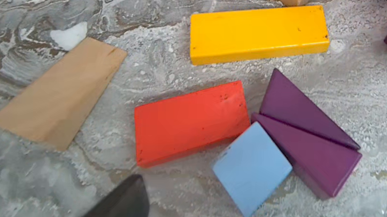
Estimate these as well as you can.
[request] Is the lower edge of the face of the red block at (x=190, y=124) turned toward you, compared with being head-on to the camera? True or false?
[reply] True
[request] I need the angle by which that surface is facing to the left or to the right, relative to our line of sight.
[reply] 9° to the left
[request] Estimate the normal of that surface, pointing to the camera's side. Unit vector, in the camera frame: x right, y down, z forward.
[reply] x=-0.15, y=-0.24, z=-0.96
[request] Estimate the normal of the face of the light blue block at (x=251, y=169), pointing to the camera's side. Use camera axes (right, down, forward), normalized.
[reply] x=-0.15, y=-0.27, z=-0.95
